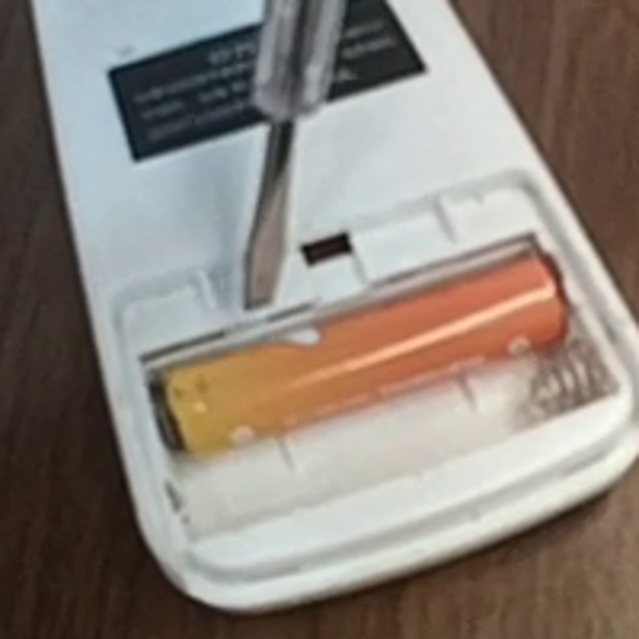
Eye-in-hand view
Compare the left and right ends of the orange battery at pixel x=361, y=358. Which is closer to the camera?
Left
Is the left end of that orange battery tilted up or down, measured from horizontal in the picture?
Down
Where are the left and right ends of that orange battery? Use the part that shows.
x=160, y=425 and x=561, y=286
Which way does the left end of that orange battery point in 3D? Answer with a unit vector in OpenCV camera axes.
x=-0.94, y=0.32, z=-0.13
